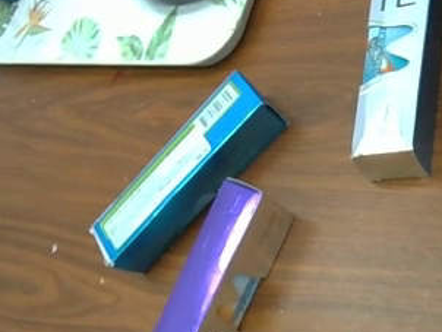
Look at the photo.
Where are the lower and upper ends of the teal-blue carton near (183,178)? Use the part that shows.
(105,262) and (262,95)
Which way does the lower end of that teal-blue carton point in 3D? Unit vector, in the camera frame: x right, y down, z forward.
[-0.69, 0.71, 0.17]
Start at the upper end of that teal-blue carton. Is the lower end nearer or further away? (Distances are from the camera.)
further away
